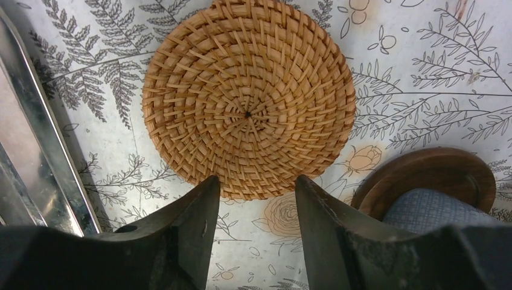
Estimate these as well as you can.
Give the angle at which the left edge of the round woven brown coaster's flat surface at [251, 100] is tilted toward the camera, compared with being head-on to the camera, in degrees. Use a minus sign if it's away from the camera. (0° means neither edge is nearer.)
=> 0
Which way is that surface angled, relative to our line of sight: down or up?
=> down
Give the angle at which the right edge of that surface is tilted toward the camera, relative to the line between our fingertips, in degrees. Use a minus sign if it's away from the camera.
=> -1
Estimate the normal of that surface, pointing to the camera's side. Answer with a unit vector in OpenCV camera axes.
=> x=0.01, y=0.45, z=-0.89
